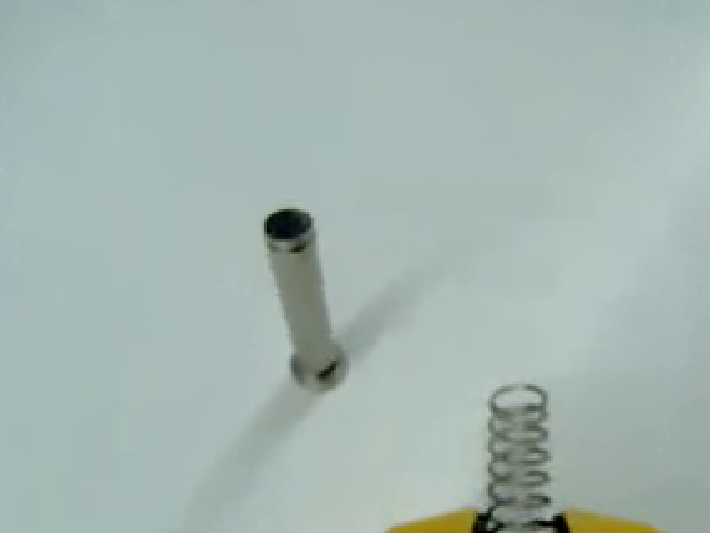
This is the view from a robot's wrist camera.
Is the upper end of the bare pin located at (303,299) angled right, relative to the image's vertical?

No

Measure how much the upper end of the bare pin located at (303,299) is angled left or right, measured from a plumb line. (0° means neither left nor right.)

0°

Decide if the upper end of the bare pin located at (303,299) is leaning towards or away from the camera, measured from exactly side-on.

Towards the camera

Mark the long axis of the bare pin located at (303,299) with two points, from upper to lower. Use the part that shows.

(285,208) and (324,388)

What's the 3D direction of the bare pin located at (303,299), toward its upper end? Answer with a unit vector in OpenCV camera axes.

x=-0.05, y=-0.67, z=-0.74

